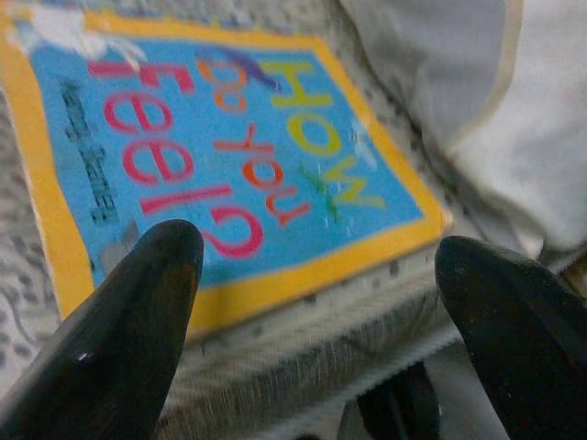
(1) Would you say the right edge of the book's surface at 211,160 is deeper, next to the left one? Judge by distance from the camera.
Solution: yep
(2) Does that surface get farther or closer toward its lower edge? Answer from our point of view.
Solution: closer
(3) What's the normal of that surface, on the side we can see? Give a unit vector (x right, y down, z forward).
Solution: x=0.35, y=-0.52, z=-0.78
